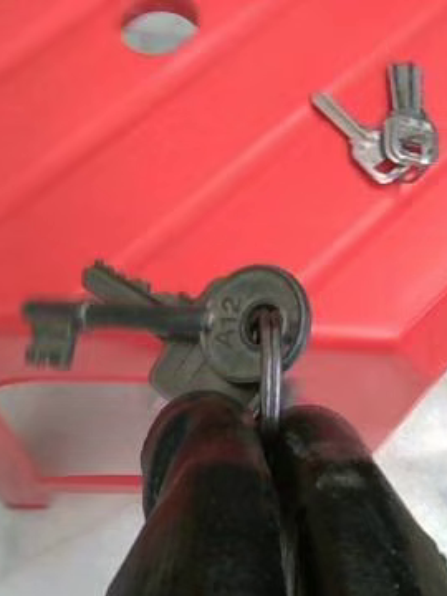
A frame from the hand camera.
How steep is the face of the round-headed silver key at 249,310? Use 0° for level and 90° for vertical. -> 20 degrees
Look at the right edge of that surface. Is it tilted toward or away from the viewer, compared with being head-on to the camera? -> Toward
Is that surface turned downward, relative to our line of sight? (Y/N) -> N
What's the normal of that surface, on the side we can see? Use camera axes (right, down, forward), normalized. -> (-0.27, -0.43, -0.86)
